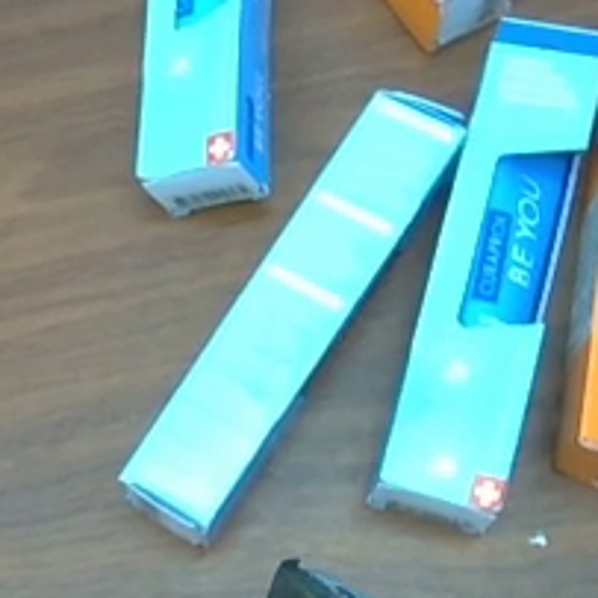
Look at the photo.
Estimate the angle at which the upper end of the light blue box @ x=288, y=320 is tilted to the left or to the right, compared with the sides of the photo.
33 degrees right
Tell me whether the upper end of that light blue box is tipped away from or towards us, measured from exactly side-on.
away
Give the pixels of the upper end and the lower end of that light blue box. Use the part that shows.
x=433, y=99 and x=156, y=521
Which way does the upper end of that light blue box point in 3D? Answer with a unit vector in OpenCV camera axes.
x=0.50, y=-0.80, z=0.34
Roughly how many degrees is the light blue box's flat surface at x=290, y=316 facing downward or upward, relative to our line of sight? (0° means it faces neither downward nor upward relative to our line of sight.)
20 degrees up
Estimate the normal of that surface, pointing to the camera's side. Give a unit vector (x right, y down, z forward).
x=0.05, y=-0.36, z=-0.93
